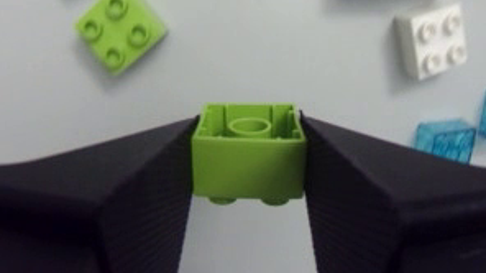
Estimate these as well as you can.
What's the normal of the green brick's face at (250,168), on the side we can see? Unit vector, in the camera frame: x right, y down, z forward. (-0.01, 0.41, -0.91)
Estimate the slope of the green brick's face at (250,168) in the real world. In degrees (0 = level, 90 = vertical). 4°
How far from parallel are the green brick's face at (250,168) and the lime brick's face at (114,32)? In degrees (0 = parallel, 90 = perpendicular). 7°
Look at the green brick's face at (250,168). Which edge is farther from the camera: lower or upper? the lower edge
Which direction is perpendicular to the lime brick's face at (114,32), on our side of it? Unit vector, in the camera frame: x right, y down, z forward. (0.10, 0.36, -0.93)
